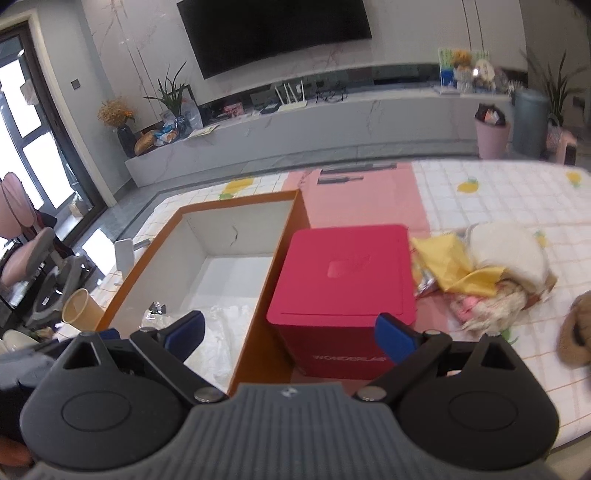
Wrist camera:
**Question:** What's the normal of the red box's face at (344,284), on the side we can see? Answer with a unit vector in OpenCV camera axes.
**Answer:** (-0.25, -0.72, -0.65)

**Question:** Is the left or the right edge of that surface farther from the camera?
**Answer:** left

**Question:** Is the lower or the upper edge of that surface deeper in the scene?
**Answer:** upper

